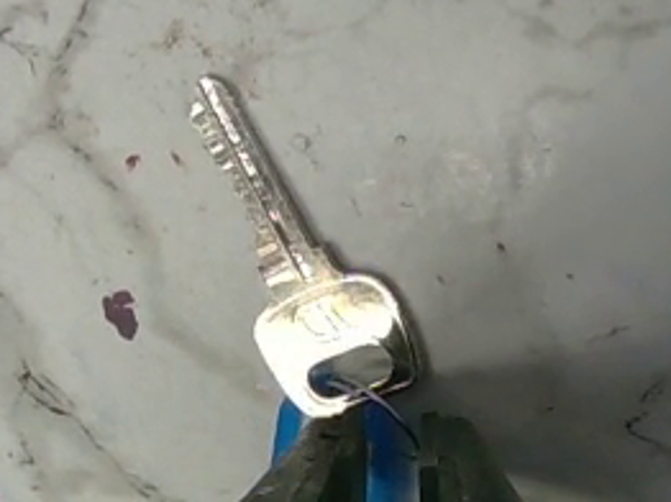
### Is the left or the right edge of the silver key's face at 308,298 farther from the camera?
left

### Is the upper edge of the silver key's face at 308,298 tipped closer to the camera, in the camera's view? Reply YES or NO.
YES

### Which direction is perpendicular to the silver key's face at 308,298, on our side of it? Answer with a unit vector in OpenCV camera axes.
(-0.46, 0.29, -0.84)

